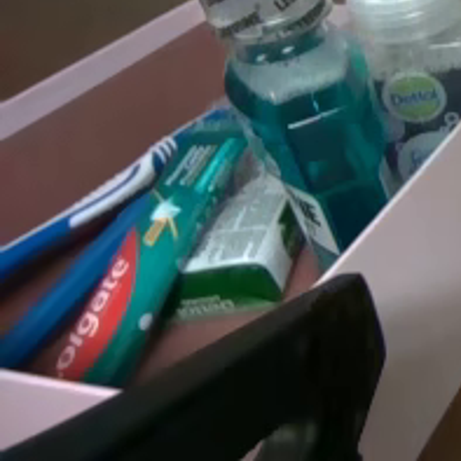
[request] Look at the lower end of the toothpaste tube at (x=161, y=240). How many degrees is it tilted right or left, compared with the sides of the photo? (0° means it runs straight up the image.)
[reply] left by 30 degrees
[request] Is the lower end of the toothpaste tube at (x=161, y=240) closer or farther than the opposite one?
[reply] closer
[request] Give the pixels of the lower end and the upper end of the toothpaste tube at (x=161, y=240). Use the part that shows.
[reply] (x=80, y=381) and (x=228, y=119)
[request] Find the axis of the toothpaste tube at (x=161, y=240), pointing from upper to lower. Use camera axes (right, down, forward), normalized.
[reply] (-0.34, 0.88, -0.33)
